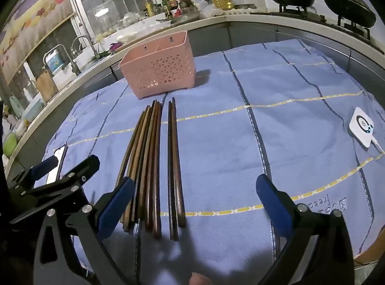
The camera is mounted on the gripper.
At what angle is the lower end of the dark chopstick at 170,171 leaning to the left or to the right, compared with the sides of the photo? To the right by 2°.
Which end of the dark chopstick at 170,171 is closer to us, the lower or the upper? The lower end.
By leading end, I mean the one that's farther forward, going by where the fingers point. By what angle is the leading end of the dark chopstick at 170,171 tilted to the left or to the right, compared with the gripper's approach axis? To the left by 7°.
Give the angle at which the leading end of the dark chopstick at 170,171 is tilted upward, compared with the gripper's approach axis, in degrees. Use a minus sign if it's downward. 35
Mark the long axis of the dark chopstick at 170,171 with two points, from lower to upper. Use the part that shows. 174,240 and 170,101
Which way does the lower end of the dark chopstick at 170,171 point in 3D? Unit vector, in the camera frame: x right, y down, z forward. [0.10, 0.78, -0.61]
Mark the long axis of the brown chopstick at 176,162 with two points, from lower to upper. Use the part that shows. 182,227 and 173,97
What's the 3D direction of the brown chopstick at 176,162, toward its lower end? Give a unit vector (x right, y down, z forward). [0.12, 0.78, -0.61]
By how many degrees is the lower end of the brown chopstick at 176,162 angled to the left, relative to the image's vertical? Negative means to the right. -4
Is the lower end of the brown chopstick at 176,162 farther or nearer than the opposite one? Nearer.
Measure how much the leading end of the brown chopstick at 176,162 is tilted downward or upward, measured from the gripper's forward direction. Upward by 35°.
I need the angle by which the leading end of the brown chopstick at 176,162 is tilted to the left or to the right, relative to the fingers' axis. To the left by 9°.
